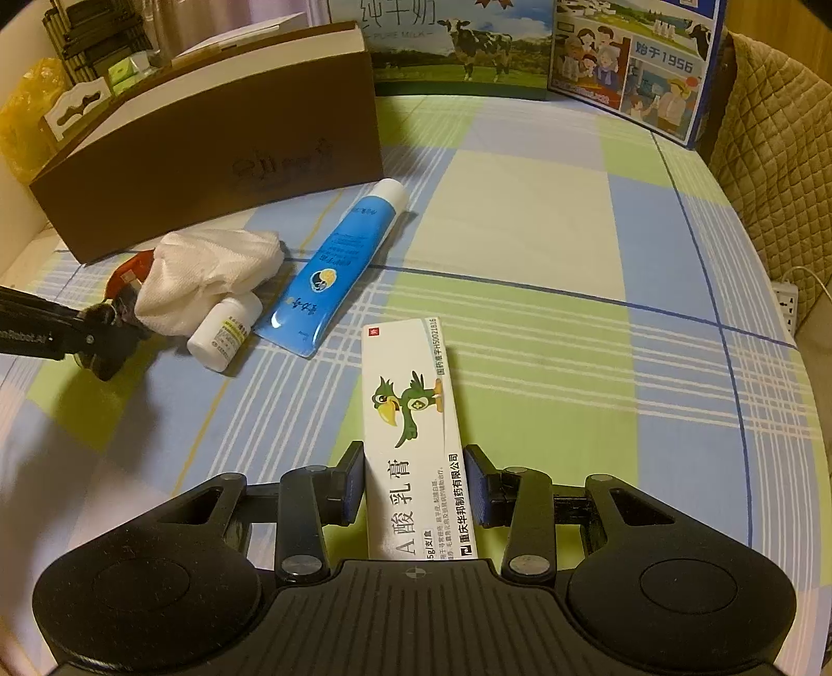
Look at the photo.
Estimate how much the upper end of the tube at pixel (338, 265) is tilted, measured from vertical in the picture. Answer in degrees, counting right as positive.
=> 36
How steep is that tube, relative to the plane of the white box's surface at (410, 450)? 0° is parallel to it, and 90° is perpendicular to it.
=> 13°.
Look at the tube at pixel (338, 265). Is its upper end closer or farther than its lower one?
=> Farther.
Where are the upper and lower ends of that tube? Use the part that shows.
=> (400, 183) and (280, 350)
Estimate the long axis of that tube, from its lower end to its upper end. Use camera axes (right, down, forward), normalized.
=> (0.49, -0.82, 0.30)
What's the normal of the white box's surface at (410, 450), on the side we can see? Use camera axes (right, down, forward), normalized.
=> (-0.06, -0.61, -0.79)
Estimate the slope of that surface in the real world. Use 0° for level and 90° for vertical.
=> 2°.
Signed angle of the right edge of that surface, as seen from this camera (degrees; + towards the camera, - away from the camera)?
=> 5
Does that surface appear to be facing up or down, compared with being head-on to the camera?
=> Up.
